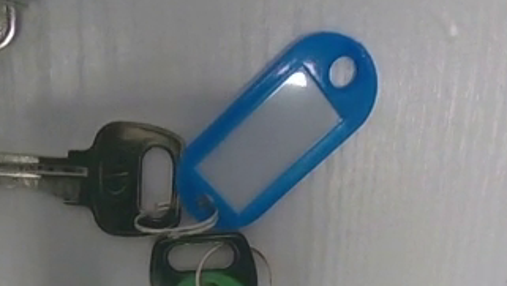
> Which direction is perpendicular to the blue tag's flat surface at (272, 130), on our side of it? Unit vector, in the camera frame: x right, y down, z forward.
[0.14, 0.15, -0.98]
